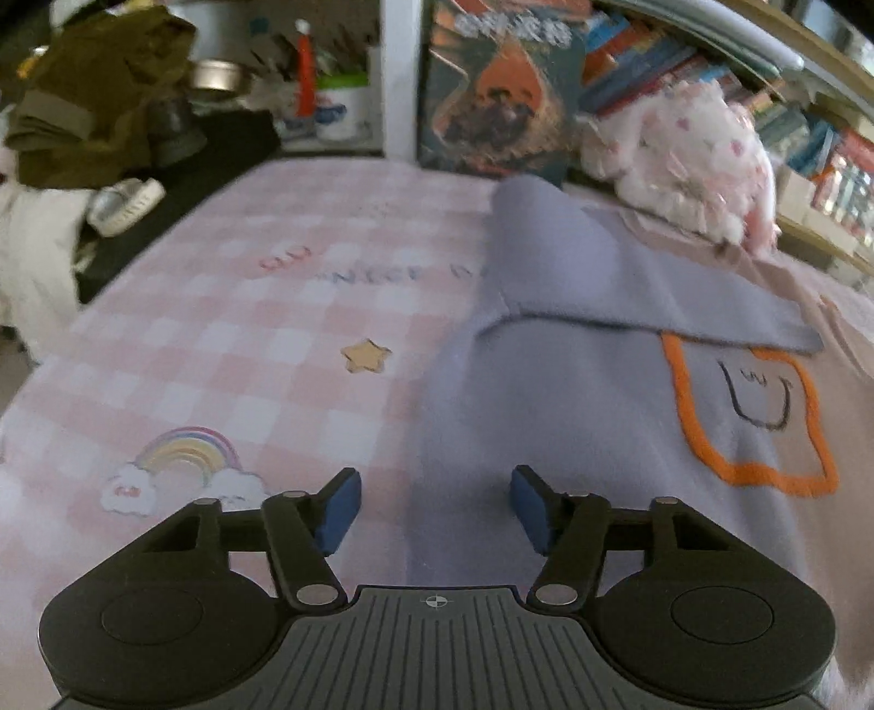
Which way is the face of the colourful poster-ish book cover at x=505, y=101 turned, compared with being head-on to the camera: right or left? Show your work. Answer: Normal (right, down, forward): (-0.36, 0.47, -0.81)
Result: Left.
